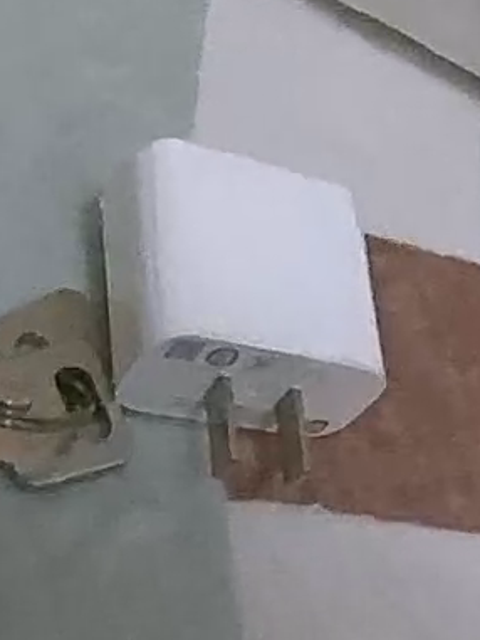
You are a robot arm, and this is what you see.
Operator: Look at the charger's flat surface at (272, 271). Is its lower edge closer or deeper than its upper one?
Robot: Closer
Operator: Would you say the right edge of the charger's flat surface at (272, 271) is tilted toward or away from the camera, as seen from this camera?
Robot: Away
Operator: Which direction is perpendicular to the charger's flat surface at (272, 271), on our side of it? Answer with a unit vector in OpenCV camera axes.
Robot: (0.45, -0.54, -0.71)
